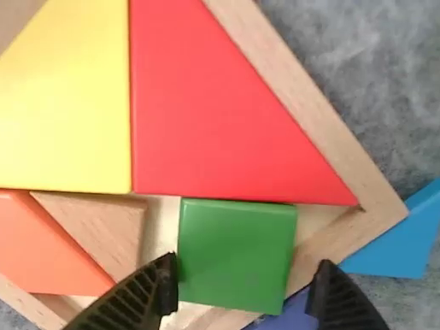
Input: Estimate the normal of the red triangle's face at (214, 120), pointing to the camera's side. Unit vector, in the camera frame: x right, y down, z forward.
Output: [0.06, 0.28, -0.96]
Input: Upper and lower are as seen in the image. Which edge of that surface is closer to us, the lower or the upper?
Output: the upper edge
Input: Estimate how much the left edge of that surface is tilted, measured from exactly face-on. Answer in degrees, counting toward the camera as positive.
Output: 3
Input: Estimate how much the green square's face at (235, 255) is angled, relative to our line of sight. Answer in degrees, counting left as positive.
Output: 0
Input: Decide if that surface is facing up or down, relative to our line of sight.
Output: down
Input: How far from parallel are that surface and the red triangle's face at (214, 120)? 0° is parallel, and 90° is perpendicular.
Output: 5 degrees
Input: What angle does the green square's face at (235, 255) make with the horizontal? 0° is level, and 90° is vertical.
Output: 6 degrees
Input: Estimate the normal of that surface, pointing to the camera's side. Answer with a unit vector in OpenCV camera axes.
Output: [-0.03, 0.26, -0.97]
